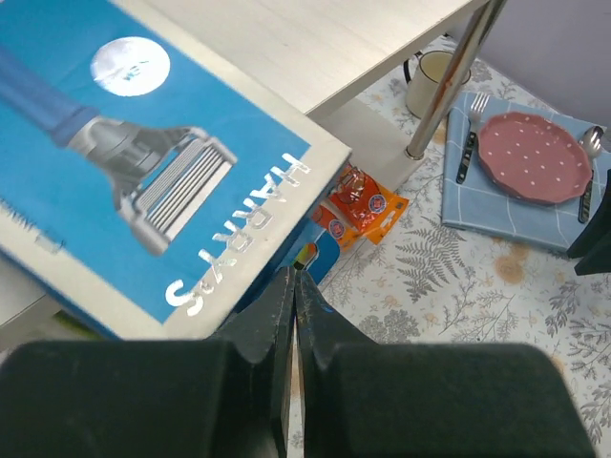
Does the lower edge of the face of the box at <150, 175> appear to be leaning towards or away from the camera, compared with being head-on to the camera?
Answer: towards
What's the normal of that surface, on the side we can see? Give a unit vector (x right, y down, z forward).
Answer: x=0.16, y=-0.33, z=-0.93
